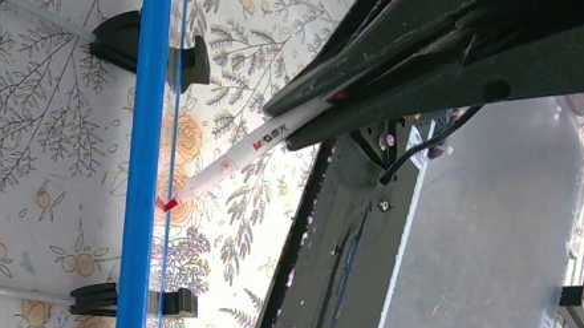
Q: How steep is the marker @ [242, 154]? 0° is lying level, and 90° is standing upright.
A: 51°
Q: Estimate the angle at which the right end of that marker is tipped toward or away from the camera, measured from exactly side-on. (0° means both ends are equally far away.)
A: Toward the camera by 5°
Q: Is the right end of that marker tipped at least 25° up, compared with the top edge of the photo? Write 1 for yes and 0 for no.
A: 1
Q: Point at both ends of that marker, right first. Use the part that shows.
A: [327, 95] and [164, 209]
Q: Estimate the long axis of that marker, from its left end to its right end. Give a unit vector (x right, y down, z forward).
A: [0.84, -0.54, -0.02]
